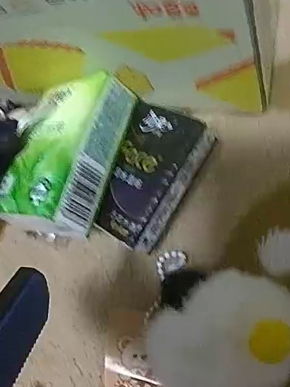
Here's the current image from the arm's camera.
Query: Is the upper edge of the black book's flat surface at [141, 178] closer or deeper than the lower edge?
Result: deeper
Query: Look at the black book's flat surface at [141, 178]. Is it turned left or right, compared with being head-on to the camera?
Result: left
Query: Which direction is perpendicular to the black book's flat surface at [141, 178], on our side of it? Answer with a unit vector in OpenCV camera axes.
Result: (-0.46, -0.34, -0.82)
